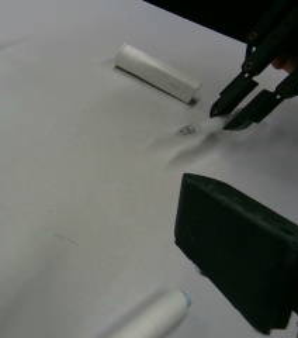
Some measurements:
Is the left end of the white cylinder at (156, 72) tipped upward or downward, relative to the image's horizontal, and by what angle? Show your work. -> Ends: left (118, 53); right (195, 93)
Result: 28 deg upward
